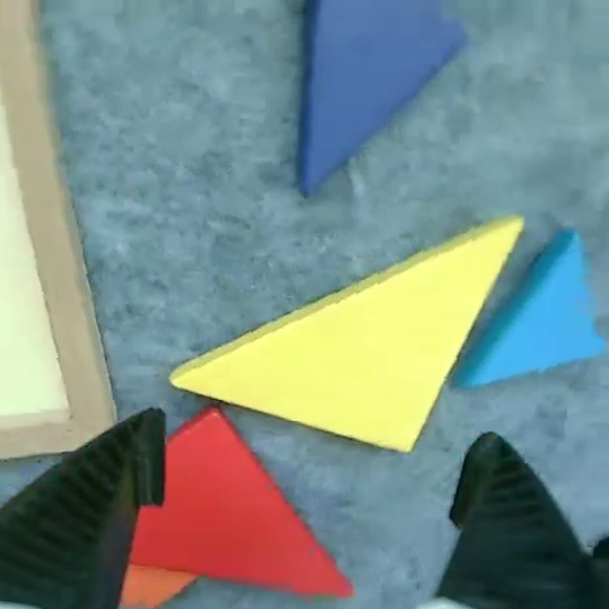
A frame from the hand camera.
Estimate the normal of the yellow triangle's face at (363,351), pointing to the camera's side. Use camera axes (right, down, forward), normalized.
x=0.10, y=0.29, z=-0.95
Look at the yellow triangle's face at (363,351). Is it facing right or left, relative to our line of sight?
Right.
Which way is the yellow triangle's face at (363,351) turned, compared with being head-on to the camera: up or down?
Down.
